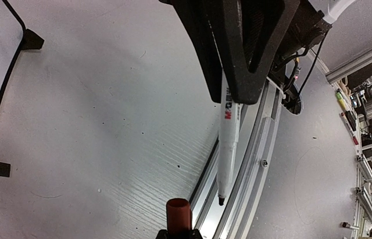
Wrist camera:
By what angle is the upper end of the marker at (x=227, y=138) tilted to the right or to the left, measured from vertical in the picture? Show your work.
Ends: upper (x=229, y=71); lower (x=222, y=205)
Result: Right by 3 deg.
